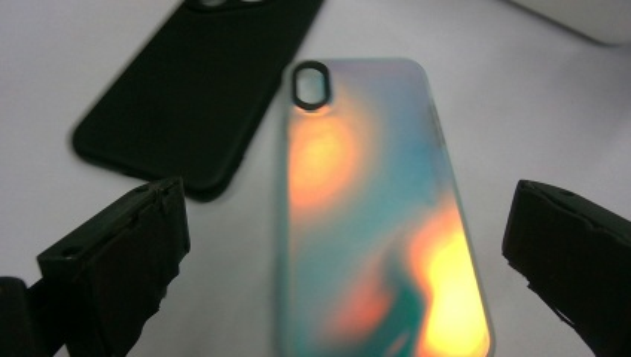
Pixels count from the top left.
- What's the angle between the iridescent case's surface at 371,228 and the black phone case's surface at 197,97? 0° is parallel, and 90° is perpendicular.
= 1 deg
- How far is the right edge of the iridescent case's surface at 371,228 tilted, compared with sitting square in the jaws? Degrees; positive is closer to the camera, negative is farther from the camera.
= -1
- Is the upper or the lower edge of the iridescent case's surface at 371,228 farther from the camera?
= upper
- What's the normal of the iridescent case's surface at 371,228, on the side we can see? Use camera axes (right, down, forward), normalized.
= x=0.02, y=-0.45, z=-0.89
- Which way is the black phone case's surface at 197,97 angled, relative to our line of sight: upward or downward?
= up
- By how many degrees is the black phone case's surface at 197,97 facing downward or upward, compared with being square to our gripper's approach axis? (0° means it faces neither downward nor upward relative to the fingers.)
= up by 44 deg
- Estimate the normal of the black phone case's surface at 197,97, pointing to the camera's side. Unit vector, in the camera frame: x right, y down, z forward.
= x=0.04, y=-0.44, z=-0.90
